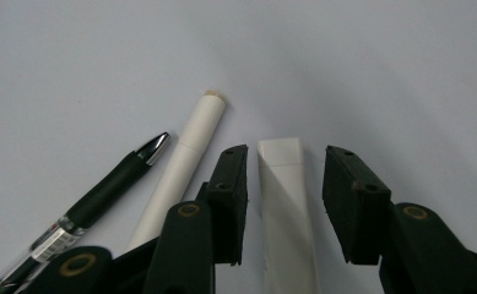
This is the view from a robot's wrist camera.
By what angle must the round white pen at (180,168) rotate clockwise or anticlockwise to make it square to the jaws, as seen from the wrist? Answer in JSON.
{"turn": "anticlockwise", "degrees": 28}
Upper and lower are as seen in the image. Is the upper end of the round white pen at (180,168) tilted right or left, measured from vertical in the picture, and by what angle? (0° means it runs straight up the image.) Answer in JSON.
{"direction": "right", "degrees": 28}
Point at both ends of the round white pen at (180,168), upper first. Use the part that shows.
(220,93) and (134,253)
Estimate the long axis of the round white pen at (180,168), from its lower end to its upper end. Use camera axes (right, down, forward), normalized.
(0.44, -0.88, 0.16)
